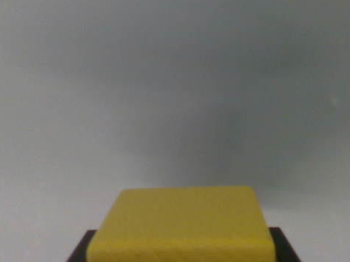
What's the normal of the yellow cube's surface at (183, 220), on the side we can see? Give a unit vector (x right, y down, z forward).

(-0.04, -0.96, -0.28)

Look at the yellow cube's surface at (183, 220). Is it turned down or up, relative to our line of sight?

Up

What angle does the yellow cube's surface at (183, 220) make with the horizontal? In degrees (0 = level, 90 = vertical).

85°

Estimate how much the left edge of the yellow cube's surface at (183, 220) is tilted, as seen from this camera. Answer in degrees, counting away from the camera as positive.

5

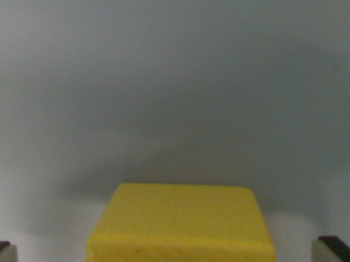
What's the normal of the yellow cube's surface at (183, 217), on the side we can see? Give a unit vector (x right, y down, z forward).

(0.03, -0.98, -0.19)

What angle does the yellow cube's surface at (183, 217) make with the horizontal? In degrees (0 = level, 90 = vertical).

90°

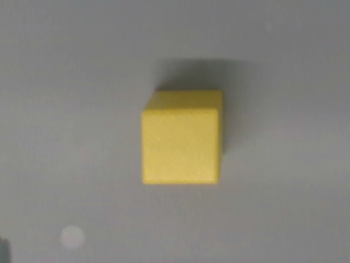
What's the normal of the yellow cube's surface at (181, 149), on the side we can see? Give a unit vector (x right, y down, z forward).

(-0.10, 0.27, -0.96)

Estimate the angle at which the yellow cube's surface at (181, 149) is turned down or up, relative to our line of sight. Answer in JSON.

{"direction": "down", "degrees": 17}

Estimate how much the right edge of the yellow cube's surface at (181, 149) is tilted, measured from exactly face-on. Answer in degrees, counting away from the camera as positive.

-6

